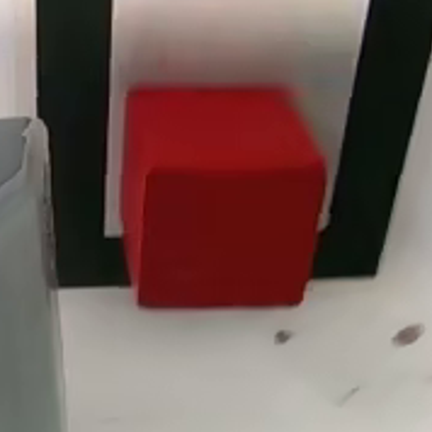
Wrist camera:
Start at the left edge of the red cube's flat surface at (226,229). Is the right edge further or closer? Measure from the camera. Further.
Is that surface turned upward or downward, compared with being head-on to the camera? Down.
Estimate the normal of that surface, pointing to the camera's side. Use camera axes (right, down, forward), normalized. x=0.18, y=0.58, z=-0.79
